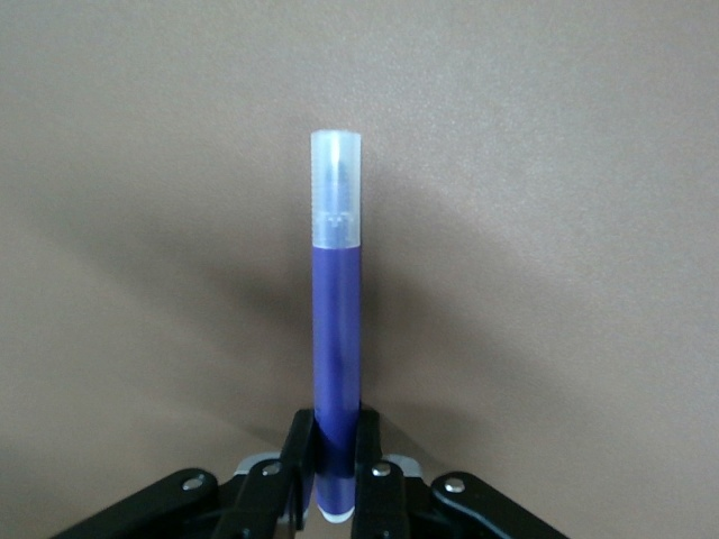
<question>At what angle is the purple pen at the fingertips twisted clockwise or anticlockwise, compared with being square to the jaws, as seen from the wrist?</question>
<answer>2 degrees clockwise.</answer>
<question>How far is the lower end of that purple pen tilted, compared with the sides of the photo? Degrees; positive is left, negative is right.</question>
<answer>0</answer>
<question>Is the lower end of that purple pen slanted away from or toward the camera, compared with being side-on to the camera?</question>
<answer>Away.</answer>
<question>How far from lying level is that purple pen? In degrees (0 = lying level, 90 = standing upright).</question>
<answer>1 degree.</answer>
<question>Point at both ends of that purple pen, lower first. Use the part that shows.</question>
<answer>(x=336, y=521) and (x=335, y=130)</answer>
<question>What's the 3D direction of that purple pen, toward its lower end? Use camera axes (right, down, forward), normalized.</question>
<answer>[-0.01, 0.98, 0.20]</answer>
